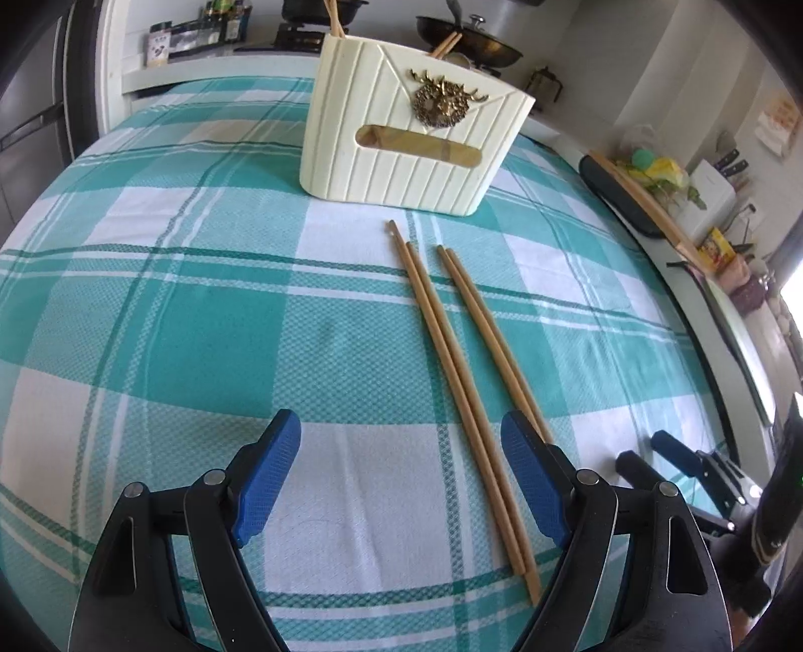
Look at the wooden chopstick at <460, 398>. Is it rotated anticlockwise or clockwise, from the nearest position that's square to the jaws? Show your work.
Ends: upper <391, 220>; lower <519, 575>
Axis, lower to upper (right, down, forward): x=-0.27, y=-0.82, z=0.50
Fingers: x=-0.02, y=-0.25, z=0.97
Result: Anticlockwise.
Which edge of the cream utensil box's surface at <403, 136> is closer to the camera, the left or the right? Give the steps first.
Normal (right, down, forward): x=0.19, y=0.83, z=-0.52
Result: Left.
